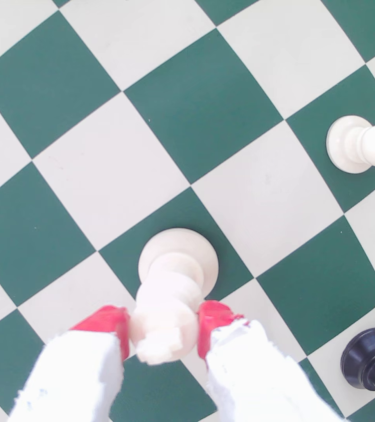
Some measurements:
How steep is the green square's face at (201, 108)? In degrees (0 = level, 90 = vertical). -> 0 degrees.
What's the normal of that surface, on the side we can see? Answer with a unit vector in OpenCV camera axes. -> [0.00, 0.15, -0.99]
